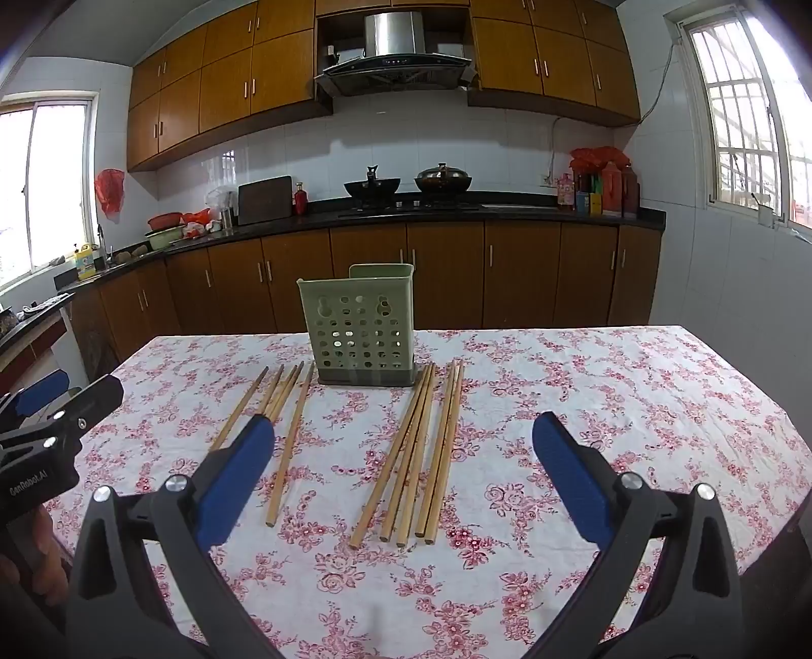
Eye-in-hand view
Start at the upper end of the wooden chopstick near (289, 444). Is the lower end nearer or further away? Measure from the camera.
nearer
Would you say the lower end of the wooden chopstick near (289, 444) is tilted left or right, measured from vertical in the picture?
left
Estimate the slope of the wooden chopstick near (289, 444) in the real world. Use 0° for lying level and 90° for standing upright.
0 degrees
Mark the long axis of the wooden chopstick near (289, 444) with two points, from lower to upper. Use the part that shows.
(269, 526) and (313, 362)
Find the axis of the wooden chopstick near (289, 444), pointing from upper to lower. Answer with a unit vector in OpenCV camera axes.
(0.09, 0.41, -0.91)
